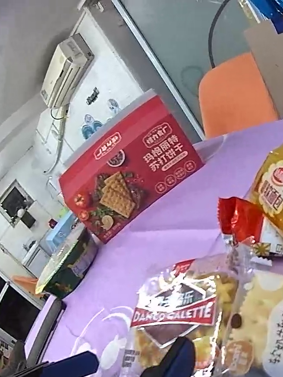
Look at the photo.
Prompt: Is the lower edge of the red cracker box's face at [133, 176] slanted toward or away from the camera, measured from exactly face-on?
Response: away

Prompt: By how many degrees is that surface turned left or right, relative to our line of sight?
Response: left by 5°

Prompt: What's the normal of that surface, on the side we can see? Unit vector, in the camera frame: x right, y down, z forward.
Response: x=-0.05, y=0.27, z=-0.96

